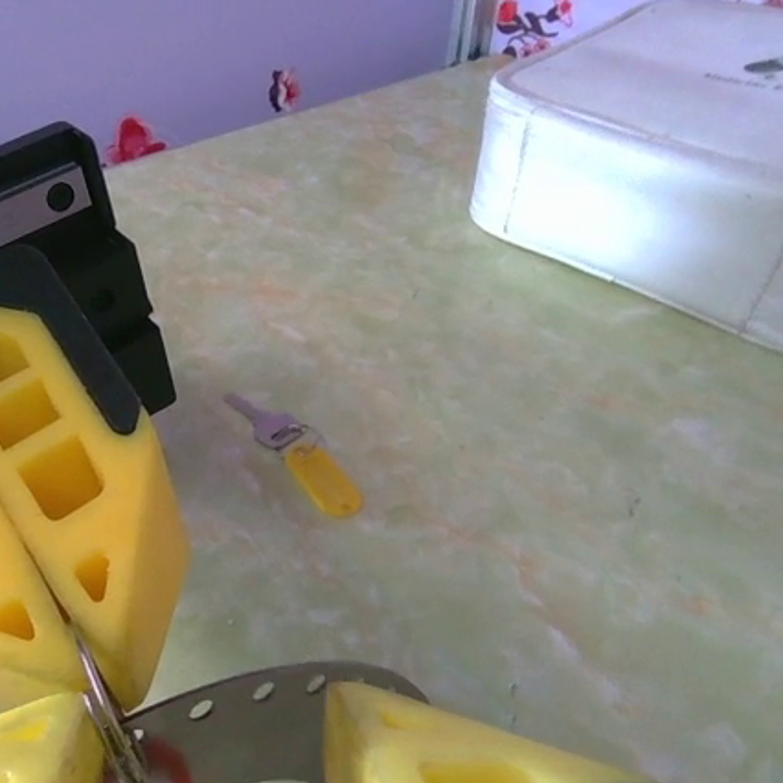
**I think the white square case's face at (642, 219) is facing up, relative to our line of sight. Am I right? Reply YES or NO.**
NO

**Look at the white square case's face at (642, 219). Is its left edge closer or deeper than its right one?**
deeper

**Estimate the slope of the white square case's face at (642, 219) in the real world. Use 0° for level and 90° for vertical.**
90°

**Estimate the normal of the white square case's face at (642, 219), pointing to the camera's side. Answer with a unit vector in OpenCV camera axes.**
x=-0.68, y=0.44, z=-0.59

